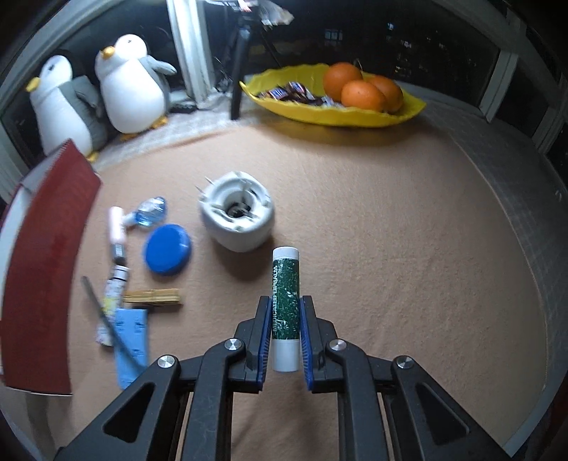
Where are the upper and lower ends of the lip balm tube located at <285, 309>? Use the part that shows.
<285, 246> and <286, 372>
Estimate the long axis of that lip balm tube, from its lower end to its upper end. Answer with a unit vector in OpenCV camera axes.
(-0.01, -0.89, 0.45)
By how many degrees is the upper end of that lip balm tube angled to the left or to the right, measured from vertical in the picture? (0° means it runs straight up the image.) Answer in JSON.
{"direction": "left", "degrees": 1}
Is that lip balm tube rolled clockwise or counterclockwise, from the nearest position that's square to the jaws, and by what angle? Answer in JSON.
{"direction": "CCW", "degrees": 1}
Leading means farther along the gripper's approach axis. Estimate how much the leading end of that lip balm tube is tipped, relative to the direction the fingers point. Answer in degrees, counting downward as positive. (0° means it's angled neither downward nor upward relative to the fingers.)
-53
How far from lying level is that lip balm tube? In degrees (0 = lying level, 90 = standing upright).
5 deg
